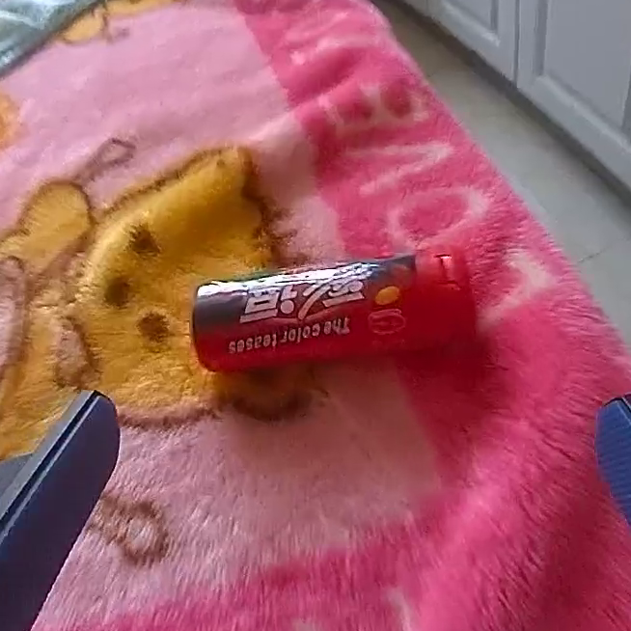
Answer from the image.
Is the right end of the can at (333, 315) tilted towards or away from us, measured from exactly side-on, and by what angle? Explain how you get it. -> Ends: right (475, 294); left (191, 333)
Axis, left to right (right, down, forward): [0.98, -0.14, -0.14]
Result: towards us by 7 degrees
